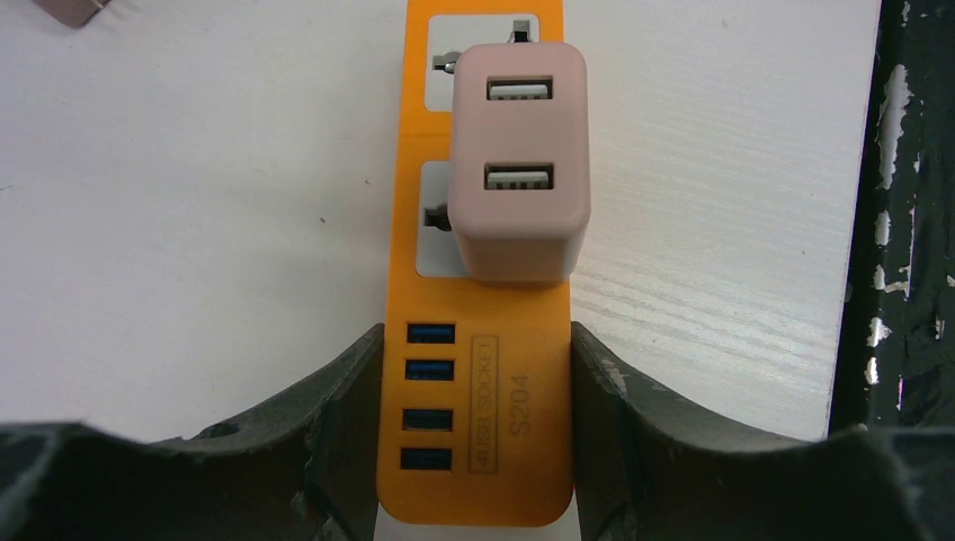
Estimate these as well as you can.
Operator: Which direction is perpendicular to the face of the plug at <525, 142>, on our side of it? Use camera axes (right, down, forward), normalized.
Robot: x=-0.10, y=-0.24, z=-0.97
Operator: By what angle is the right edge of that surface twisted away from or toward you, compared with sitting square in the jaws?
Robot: 5 deg toward
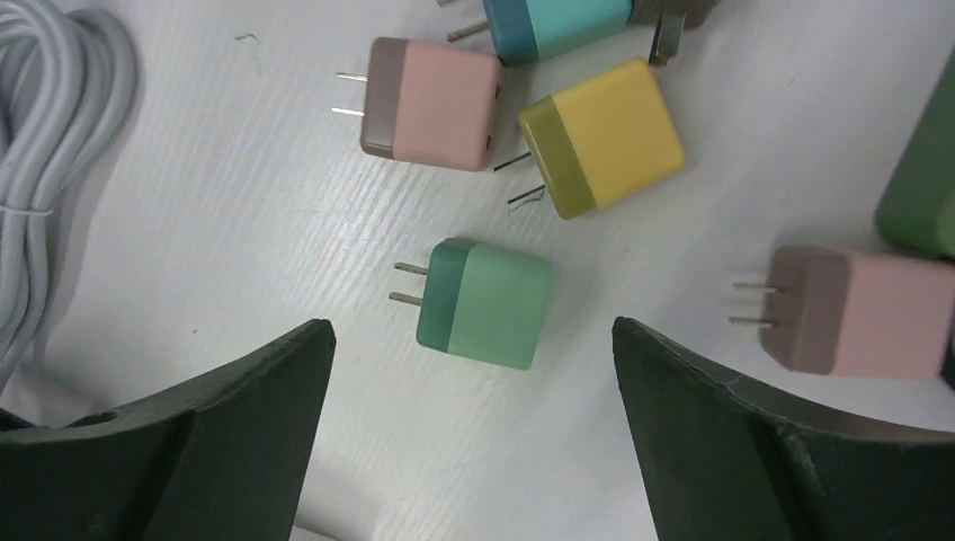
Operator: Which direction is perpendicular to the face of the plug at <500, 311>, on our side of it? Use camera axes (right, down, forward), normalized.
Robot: x=-0.13, y=0.21, z=-0.97
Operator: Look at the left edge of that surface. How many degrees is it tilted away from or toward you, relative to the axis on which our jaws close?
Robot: 8 deg away
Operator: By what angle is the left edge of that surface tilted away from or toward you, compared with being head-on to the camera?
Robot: 5 deg away
